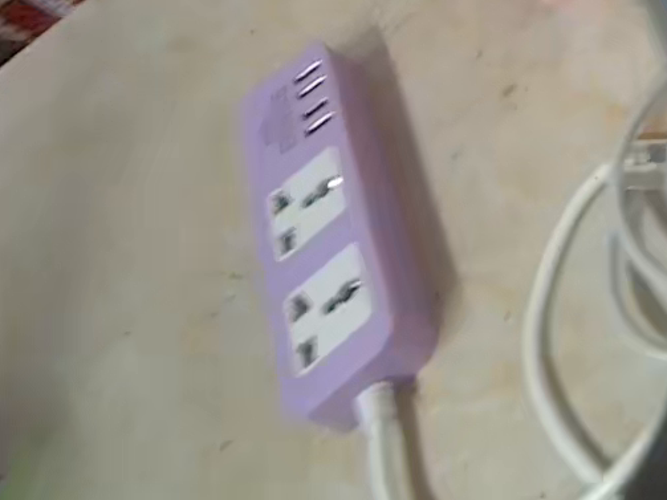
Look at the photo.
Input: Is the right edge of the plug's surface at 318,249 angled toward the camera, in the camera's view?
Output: Yes.
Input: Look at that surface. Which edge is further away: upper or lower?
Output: The upper edge.
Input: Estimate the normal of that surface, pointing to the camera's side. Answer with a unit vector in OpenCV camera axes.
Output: x=-0.62, y=-0.28, z=-0.73
